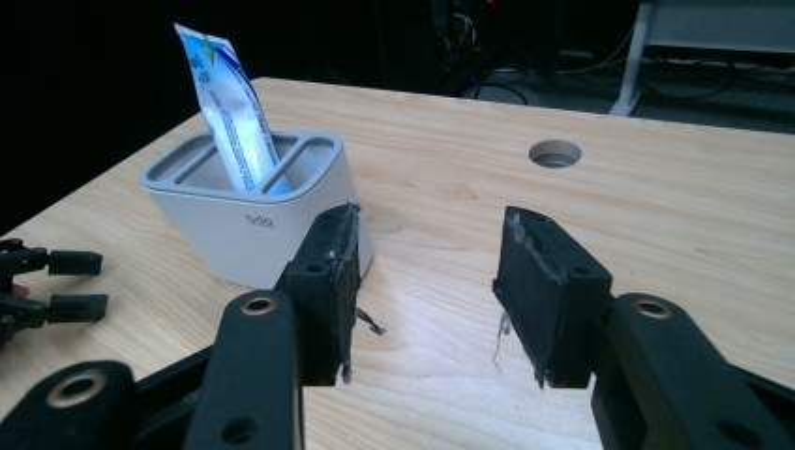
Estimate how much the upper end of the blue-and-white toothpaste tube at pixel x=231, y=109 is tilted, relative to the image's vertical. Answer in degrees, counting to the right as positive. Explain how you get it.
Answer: Ends: upper x=196, y=20; lower x=261, y=186
Result: -21
